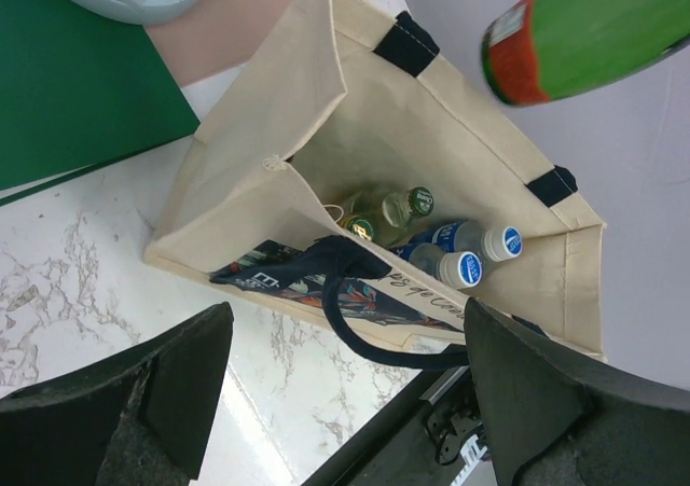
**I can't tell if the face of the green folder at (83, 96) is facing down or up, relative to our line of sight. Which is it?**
up

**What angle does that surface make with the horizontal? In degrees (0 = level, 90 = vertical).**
12°

